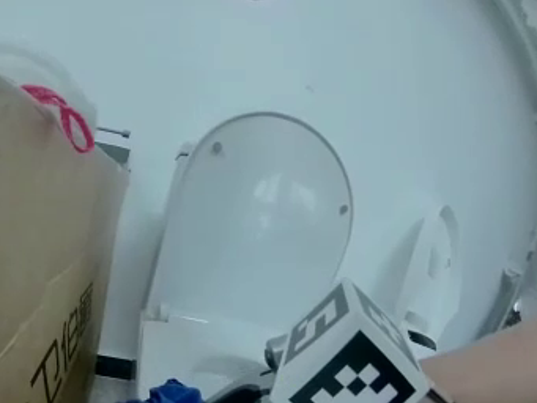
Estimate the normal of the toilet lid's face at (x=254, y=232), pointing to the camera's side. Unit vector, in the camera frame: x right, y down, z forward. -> (0.46, -0.01, -0.89)
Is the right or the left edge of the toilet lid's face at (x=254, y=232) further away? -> The right edge.
